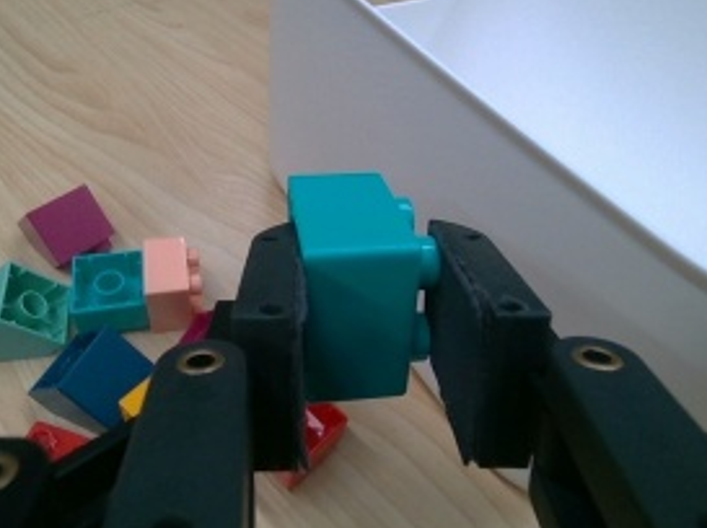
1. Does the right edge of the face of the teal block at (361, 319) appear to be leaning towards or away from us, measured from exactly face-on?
Away from us.
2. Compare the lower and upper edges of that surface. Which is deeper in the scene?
The lower edge.
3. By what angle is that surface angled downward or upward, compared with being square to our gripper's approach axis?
3 degrees downward.
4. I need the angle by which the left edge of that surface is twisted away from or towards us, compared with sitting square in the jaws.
6 degrees towards us.
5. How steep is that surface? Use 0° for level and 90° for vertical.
63 degrees.
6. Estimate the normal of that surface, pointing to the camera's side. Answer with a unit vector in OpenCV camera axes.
[0.17, 0.41, -0.90]
